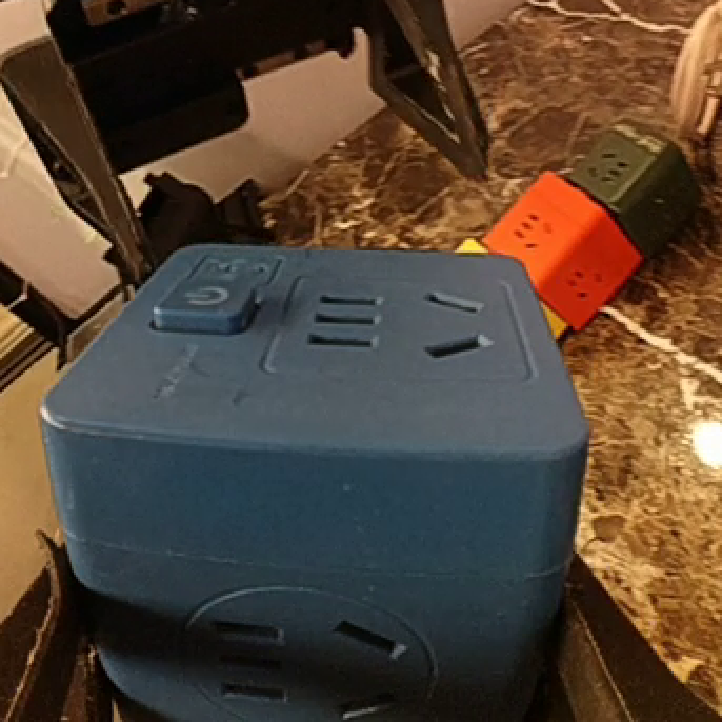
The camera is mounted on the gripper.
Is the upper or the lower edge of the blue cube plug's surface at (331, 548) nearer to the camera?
The upper edge.
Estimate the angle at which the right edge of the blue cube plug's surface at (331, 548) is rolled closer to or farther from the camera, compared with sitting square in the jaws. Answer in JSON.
{"direction": "closer", "degrees": 4}
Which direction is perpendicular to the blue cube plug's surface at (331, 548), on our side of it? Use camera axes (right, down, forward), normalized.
x=-0.05, y=0.41, z=-0.91
